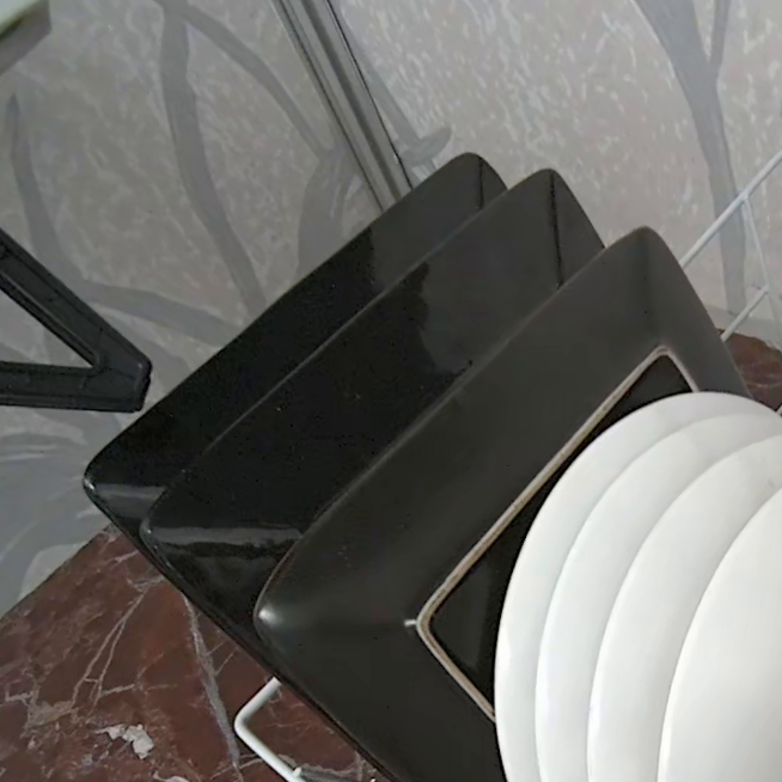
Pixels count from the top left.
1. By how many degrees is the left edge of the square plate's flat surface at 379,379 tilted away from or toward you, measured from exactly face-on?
2 degrees toward
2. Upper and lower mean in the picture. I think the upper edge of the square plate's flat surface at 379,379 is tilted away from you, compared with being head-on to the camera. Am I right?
yep
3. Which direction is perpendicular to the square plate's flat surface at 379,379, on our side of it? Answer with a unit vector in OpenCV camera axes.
x=0.04, y=-0.42, z=-0.91
